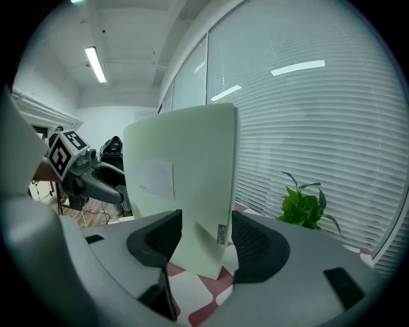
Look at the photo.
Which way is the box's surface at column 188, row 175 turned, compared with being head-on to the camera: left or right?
Left.
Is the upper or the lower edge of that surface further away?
The lower edge.
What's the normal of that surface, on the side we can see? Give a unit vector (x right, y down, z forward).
x=-0.37, y=0.11, z=-0.92
